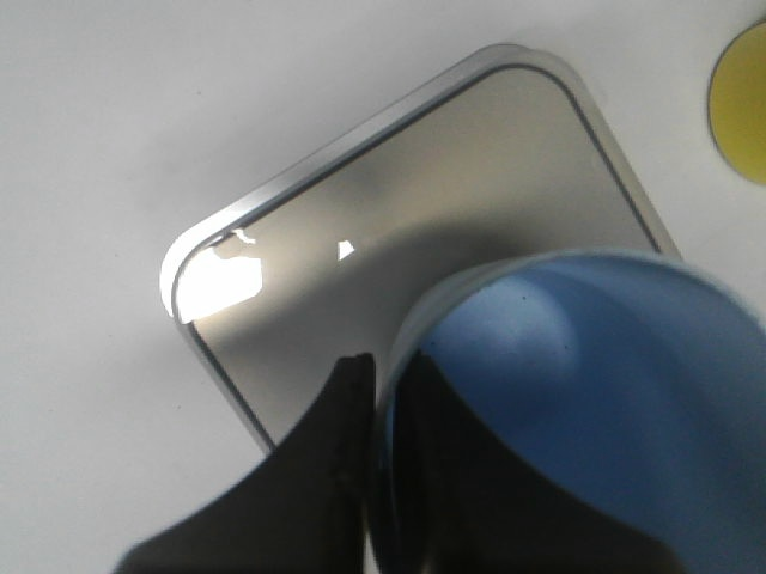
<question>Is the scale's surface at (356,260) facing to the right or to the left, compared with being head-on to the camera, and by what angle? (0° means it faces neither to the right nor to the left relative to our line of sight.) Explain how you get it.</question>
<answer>Normal (right, down, forward): x=0.13, y=0.16, z=-0.98
Result: right by 5 deg</answer>
